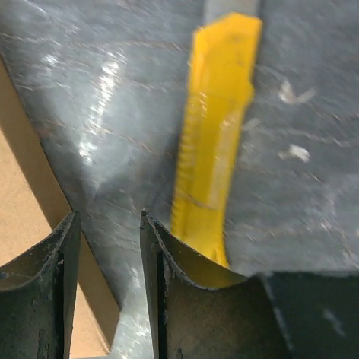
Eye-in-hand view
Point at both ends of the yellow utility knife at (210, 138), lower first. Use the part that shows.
(189, 258) and (234, 0)
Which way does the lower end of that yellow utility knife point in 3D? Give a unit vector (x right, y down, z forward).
(-0.13, 0.92, 0.37)
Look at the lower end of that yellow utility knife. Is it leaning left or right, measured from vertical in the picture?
left
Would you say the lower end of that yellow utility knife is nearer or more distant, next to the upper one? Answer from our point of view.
more distant
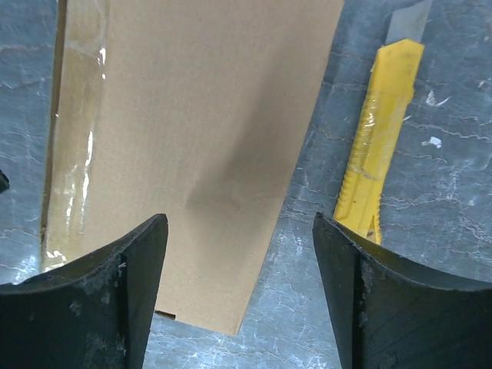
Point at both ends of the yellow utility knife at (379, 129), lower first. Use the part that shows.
(349, 235) and (414, 0)
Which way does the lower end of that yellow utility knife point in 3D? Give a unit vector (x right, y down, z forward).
(-0.16, 0.95, 0.28)
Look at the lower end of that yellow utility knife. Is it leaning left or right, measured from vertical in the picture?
left
